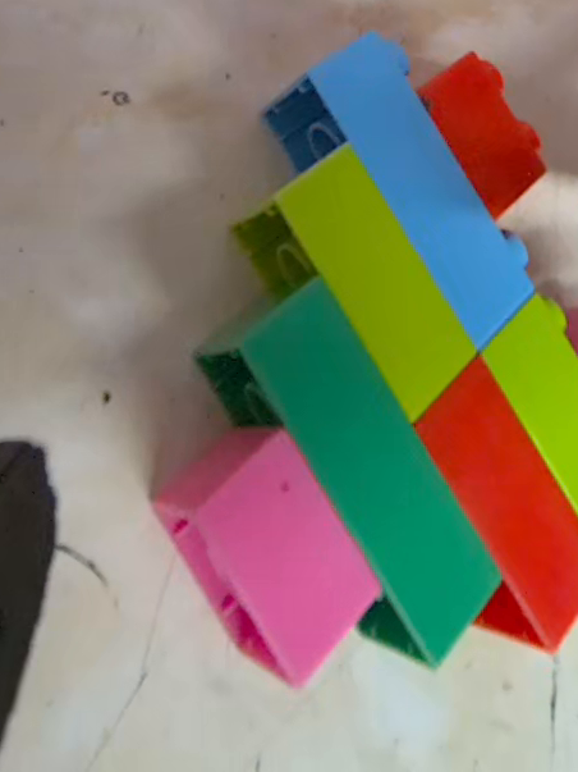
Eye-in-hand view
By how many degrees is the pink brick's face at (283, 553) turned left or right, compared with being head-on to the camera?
right by 20 degrees
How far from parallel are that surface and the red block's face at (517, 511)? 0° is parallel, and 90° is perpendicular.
0 degrees
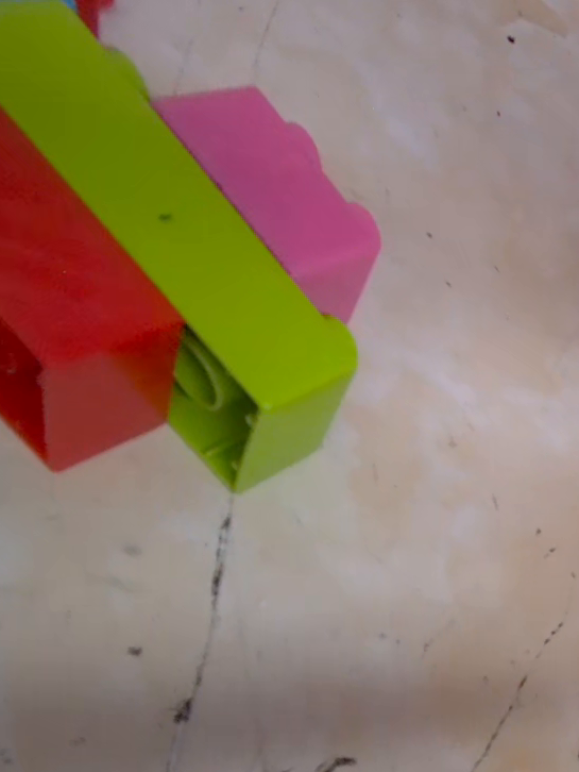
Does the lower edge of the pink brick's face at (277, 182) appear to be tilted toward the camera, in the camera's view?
yes
